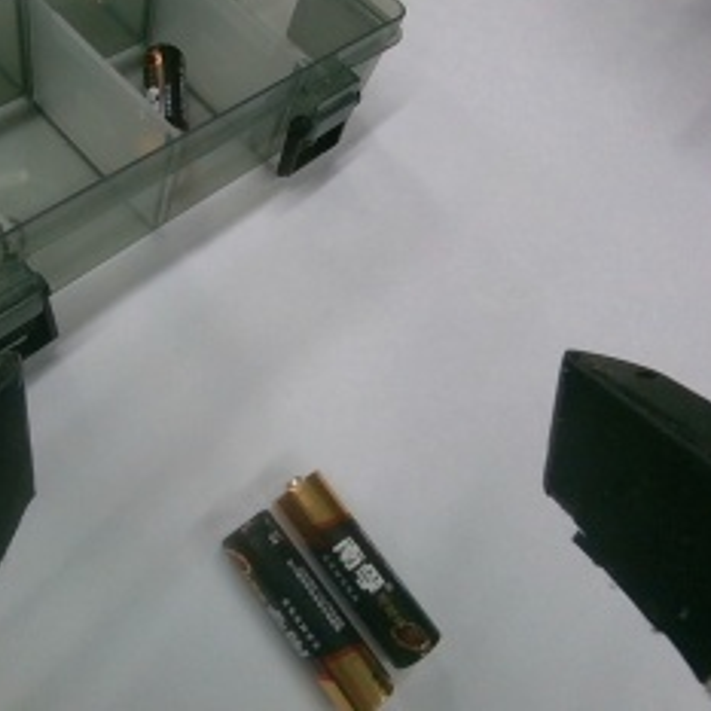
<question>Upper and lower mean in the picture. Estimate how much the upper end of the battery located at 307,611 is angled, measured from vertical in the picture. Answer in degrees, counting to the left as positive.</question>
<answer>38</answer>
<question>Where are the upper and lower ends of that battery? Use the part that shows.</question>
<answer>241,527 and 379,706</answer>
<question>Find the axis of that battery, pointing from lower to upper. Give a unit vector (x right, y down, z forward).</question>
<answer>x=-0.65, y=-0.75, z=0.12</answer>
